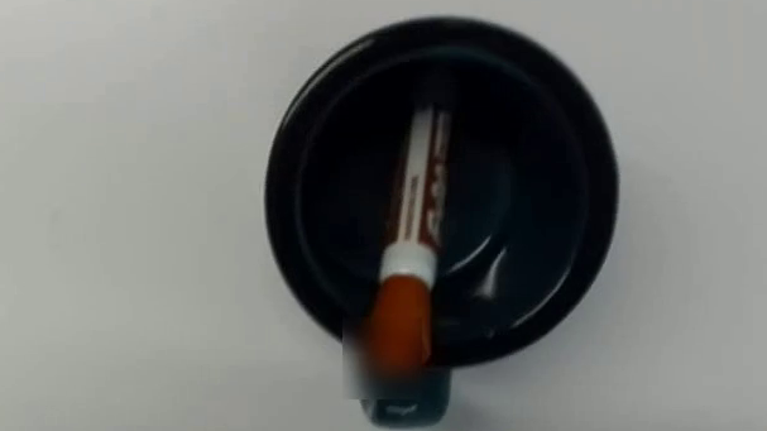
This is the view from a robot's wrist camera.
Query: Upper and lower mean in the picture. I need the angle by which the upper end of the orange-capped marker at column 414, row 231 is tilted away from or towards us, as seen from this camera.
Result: 42° away from us
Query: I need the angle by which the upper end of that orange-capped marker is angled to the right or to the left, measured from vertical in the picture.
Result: 8° to the right
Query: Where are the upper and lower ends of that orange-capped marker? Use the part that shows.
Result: column 435, row 76 and column 394, row 378
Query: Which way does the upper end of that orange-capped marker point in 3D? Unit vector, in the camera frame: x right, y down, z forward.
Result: [0.12, -0.74, 0.66]
